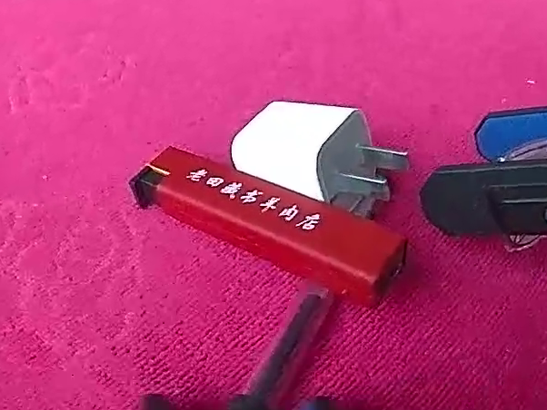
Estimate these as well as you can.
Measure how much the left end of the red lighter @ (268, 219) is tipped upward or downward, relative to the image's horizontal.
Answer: 25 degrees up
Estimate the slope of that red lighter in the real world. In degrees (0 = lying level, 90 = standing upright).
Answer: 9 degrees
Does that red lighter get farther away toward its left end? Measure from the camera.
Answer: Yes
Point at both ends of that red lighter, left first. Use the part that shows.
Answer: (140, 162) and (395, 280)
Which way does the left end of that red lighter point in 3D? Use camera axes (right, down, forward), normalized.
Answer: x=-0.80, y=-0.36, z=0.48
